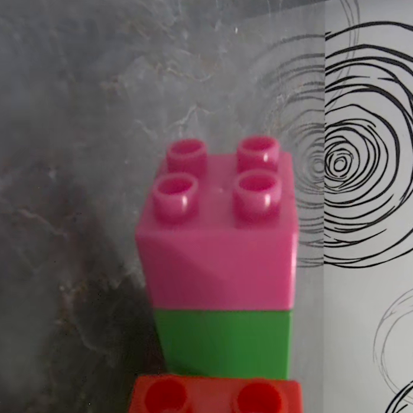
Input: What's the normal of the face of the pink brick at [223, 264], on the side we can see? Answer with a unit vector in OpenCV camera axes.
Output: [-0.09, 0.49, -0.87]
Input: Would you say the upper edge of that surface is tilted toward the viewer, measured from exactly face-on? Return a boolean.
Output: True
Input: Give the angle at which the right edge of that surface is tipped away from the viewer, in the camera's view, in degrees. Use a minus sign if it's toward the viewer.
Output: -4
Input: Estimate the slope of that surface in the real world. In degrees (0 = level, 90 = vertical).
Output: 76°.
